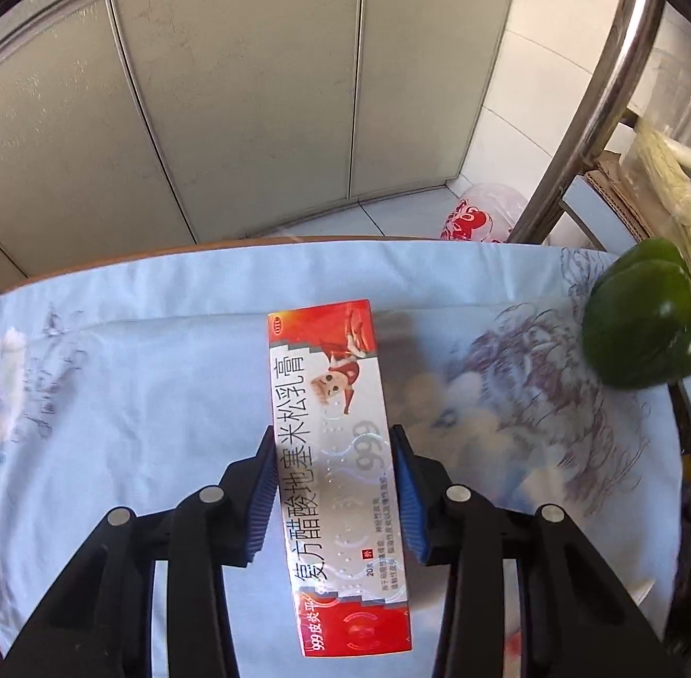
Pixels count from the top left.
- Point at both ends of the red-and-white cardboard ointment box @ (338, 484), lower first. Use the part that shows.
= (359, 659) and (319, 304)
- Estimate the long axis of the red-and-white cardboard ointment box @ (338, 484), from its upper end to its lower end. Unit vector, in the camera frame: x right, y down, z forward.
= x=0.12, y=0.90, z=-0.42
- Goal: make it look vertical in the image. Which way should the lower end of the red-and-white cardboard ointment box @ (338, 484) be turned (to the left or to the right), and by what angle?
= Turn it to the left by 6 degrees
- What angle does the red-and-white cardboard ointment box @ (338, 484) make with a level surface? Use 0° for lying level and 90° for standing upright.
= 5 degrees
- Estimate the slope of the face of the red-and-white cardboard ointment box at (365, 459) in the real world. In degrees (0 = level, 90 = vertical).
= 8 degrees
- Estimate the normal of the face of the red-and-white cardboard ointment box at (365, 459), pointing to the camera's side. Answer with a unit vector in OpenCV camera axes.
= x=-0.05, y=-0.42, z=-0.91
